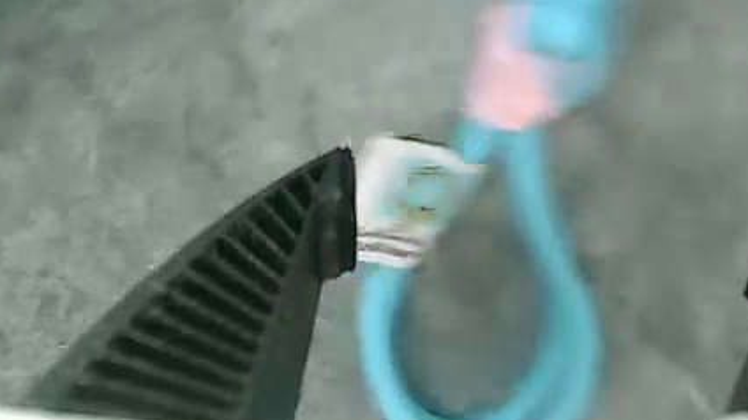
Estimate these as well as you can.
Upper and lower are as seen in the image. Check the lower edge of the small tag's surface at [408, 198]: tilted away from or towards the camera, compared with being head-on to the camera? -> Away.
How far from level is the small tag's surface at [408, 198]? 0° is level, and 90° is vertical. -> 0 degrees.
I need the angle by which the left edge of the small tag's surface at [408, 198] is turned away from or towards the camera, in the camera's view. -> 5 degrees towards.
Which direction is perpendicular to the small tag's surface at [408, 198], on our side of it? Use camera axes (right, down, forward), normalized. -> [0.05, 0.21, -0.98]
